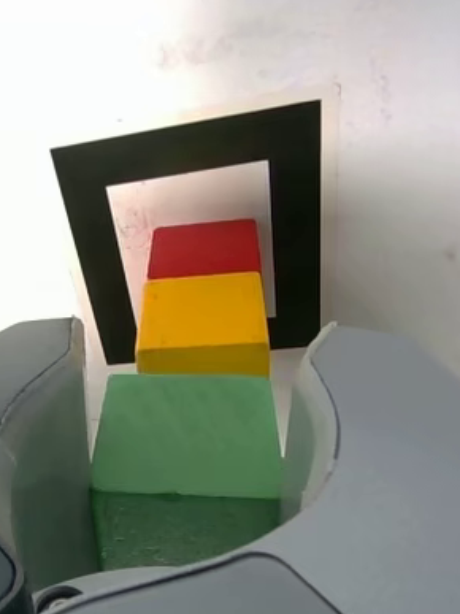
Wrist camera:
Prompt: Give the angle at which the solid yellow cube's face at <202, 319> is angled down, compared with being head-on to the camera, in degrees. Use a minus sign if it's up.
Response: -54

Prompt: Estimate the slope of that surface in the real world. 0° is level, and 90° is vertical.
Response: 89 deg

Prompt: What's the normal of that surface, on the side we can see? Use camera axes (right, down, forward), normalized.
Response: x=-0.05, y=-0.81, z=-0.58

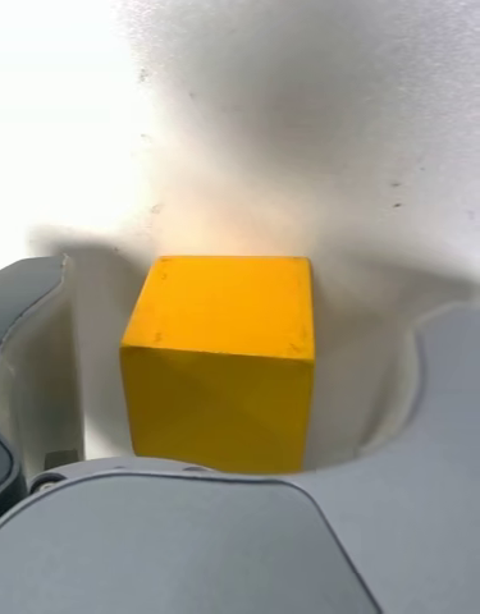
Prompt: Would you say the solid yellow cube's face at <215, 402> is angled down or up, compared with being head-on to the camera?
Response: down

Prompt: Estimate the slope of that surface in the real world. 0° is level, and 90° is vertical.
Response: 2 deg

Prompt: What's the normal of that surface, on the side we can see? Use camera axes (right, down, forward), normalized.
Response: x=-0.06, y=0.55, z=-0.84

